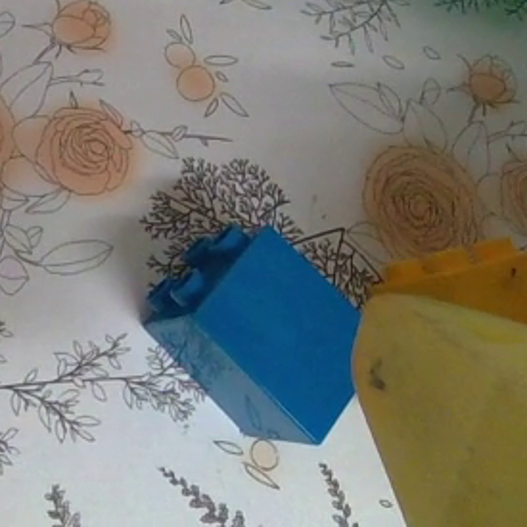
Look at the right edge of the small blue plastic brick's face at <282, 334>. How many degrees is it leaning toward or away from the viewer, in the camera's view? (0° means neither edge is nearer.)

Away by 29°

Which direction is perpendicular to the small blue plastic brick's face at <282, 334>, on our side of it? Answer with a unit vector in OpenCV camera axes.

(0.46, -0.15, -0.87)

